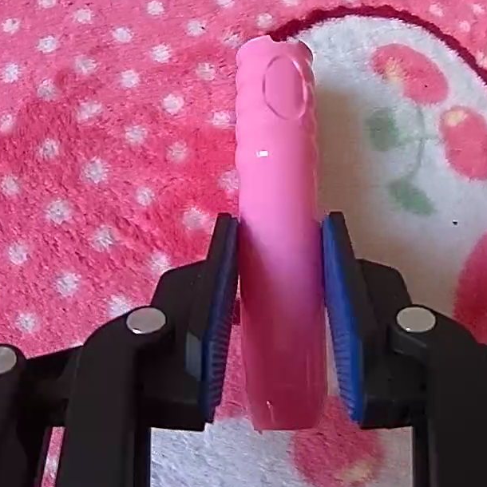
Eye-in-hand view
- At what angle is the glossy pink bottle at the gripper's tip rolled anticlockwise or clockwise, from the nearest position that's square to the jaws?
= Anticlockwise by 3°
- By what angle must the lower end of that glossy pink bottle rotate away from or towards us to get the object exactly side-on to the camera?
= Turn it away from us by 14°
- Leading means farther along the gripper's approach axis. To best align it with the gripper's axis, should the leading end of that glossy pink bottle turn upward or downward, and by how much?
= Turn it down by 48°
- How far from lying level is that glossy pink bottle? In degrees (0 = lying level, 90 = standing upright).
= 3°
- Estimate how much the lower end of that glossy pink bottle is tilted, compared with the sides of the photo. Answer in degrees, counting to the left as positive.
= -2
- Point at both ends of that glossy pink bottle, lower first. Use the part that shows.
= [287, 431] and [273, 35]
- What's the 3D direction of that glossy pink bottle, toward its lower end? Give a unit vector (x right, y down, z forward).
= [0.01, 0.98, -0.18]
